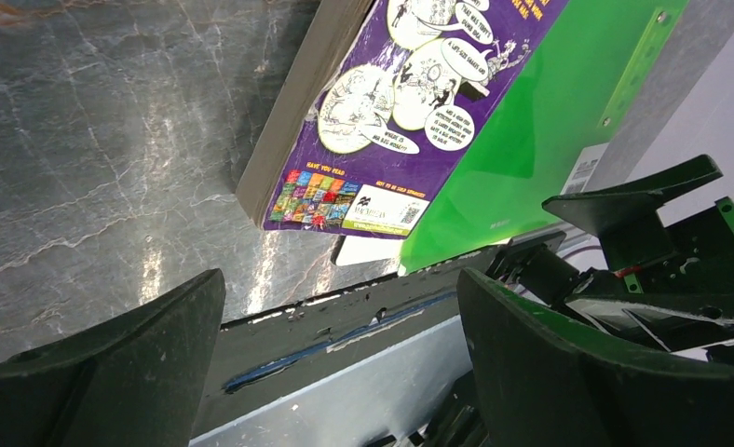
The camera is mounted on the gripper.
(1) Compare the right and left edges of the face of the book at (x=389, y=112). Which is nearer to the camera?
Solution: Left
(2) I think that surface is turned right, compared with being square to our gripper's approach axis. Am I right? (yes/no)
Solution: Yes
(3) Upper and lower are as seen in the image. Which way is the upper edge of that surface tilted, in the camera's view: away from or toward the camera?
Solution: Toward
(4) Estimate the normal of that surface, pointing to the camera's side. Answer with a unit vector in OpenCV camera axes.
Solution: [0.59, 0.59, -0.56]
